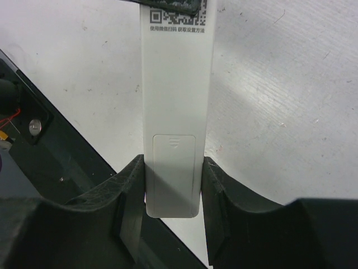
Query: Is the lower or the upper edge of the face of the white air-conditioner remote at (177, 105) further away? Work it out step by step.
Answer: Normal (right, down, forward): x=0.07, y=0.37, z=-0.93
Result: lower
